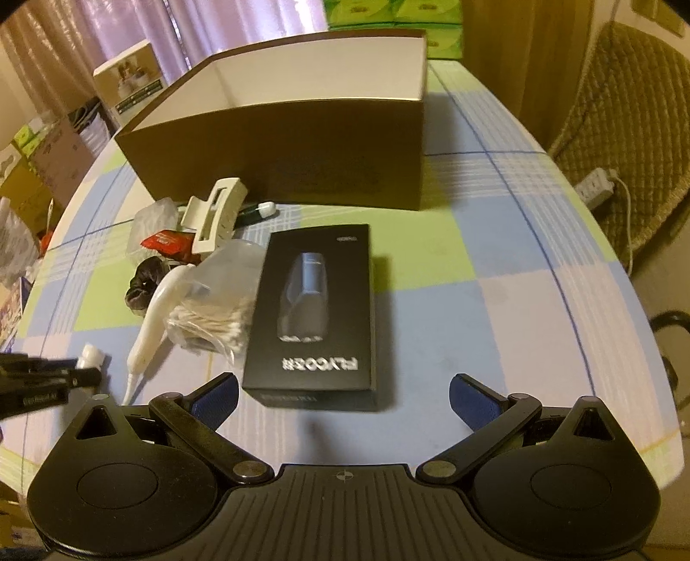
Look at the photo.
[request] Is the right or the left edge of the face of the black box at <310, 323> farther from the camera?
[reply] Left.
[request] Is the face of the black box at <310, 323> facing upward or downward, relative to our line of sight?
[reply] Up.
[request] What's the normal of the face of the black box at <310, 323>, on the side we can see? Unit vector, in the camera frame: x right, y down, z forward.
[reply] x=-0.15, y=-0.55, z=-0.82
